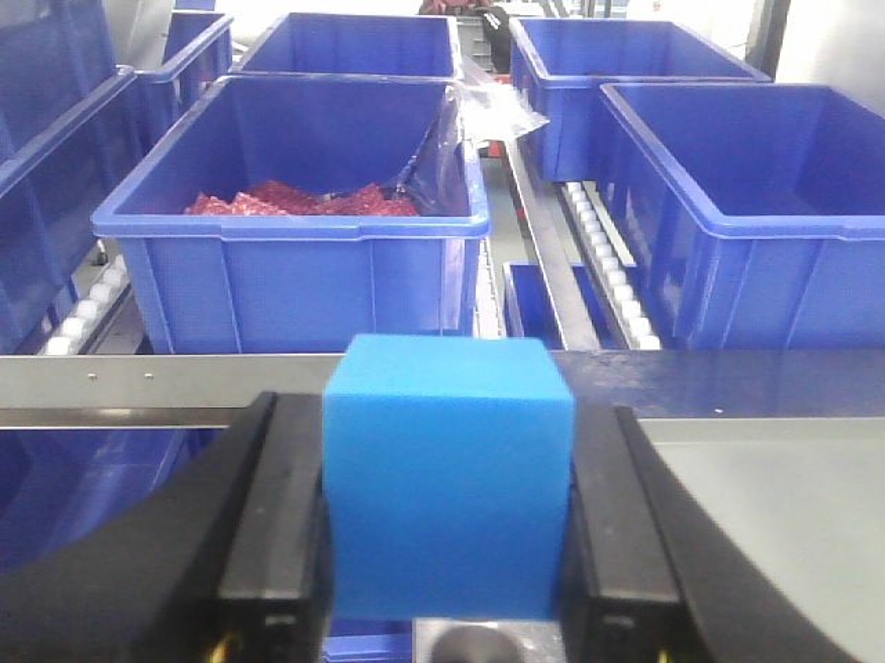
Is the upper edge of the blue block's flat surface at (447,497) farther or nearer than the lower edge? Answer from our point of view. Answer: Nearer
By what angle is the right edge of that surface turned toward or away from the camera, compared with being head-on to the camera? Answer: 0°
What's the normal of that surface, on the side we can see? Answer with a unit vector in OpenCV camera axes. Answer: x=0.00, y=0.46, z=-0.89
